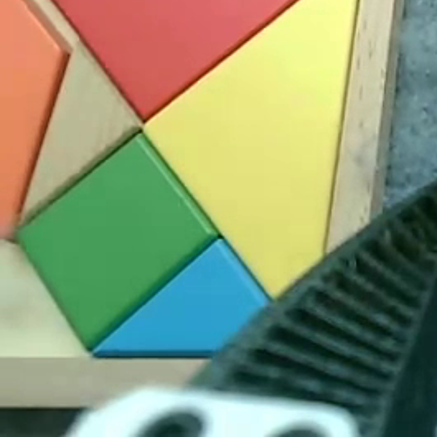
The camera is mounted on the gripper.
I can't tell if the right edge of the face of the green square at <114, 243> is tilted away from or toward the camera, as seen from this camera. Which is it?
toward
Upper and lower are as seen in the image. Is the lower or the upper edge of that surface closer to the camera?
lower
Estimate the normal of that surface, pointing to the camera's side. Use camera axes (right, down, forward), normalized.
[-0.43, -0.23, -0.87]
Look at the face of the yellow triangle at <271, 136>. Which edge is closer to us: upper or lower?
lower
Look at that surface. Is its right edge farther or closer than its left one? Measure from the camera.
closer
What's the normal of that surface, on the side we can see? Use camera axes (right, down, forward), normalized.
[-0.44, -0.23, -0.87]
